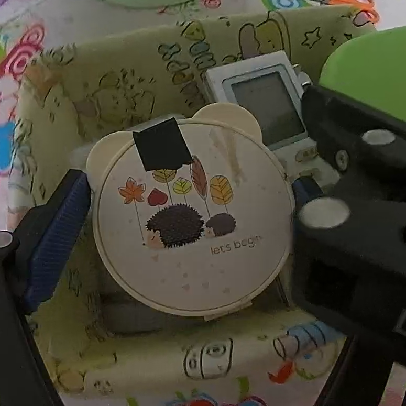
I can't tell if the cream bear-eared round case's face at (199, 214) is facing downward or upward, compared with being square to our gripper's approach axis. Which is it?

Up.

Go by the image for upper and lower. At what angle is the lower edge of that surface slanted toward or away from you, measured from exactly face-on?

8° toward.

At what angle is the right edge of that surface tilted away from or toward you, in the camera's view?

2° away.

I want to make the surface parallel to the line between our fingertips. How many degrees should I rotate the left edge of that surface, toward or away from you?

0°.

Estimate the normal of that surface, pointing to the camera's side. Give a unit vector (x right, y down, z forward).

x=0.05, y=-0.16, z=-0.99

